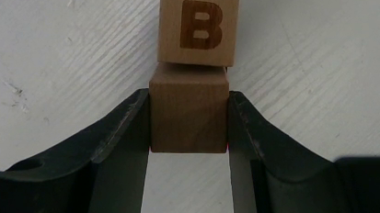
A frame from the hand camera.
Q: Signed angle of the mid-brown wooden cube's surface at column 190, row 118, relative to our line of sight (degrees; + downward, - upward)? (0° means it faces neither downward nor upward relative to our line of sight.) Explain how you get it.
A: Normal (right, down, forward): x=-0.01, y=0.37, z=-0.93
Result: 24
